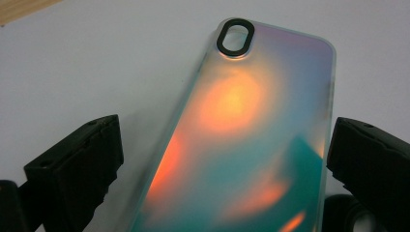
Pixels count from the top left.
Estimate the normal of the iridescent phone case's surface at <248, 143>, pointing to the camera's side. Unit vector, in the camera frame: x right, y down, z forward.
x=0.00, y=-0.43, z=-0.90
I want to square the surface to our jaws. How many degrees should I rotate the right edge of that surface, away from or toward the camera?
0 deg
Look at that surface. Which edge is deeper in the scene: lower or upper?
upper
